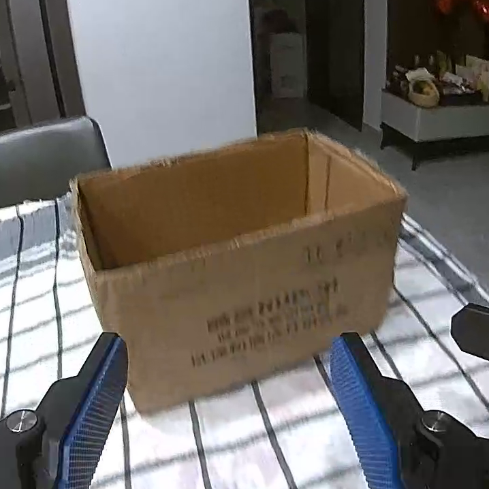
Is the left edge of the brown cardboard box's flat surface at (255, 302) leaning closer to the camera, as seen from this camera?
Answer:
Yes.
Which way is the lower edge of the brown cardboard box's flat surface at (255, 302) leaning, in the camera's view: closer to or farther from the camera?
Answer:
Farther.
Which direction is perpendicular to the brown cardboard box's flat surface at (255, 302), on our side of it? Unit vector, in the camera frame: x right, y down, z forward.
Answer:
[0.38, 0.54, -0.75]
